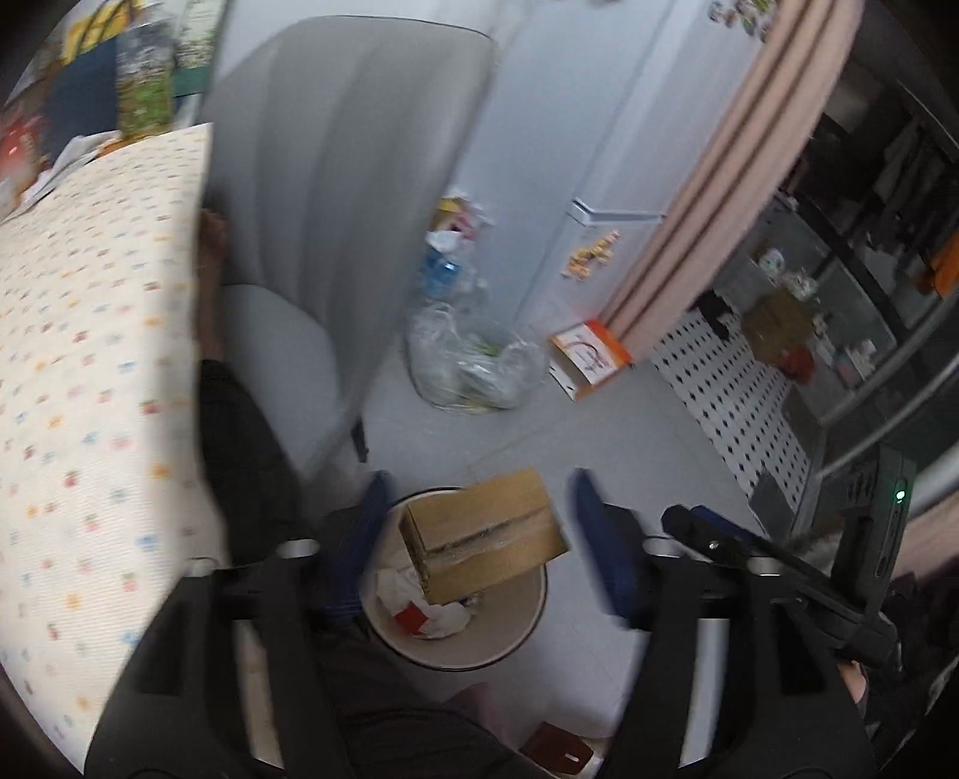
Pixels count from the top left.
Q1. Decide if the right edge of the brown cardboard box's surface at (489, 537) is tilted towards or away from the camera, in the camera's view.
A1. Away

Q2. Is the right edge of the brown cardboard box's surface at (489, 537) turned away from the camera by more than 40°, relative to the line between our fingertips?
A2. No

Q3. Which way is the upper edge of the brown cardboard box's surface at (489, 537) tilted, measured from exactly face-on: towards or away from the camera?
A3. Away

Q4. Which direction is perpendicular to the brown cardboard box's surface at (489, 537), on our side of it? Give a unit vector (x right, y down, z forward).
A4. (0.31, -0.56, -0.77)

